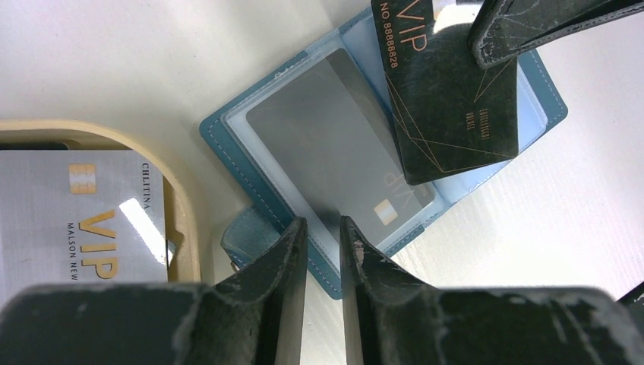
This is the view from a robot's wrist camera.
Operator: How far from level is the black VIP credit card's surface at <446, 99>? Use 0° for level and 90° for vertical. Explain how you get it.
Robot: Normal (right, down, forward): (0.02, 0.37, -0.93)
Up: (0.19, 0.08, -0.98)
Result: 20 deg
